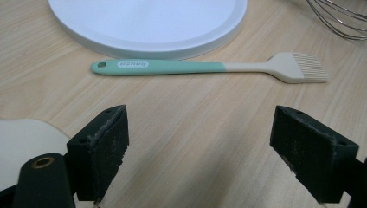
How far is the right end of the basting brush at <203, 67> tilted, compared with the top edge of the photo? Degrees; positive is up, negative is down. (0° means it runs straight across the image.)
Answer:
0
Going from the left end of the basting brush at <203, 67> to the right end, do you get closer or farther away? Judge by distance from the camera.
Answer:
farther away
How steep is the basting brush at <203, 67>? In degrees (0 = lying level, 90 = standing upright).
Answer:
0°
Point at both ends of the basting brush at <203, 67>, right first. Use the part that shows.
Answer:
<331, 67> and <90, 68>
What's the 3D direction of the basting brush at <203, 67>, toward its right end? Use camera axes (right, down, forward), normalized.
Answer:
[0.99, -0.03, 0.12]
